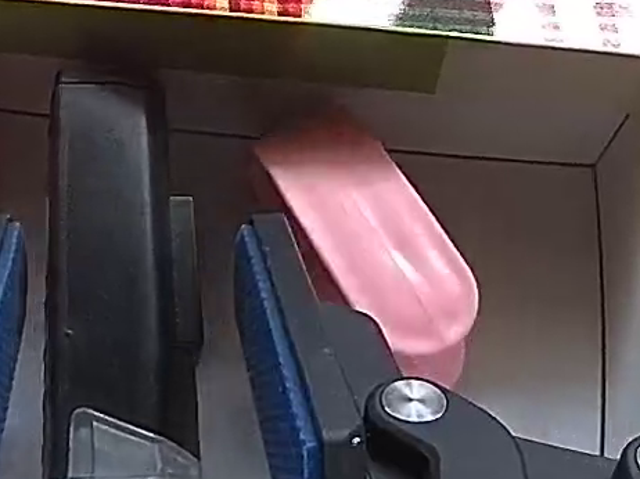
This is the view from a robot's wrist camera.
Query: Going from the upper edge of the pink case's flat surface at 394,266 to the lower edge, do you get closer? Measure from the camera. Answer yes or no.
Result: Yes.
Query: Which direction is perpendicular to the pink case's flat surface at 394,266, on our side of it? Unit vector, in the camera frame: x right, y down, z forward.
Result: (-0.01, -0.44, -0.90)
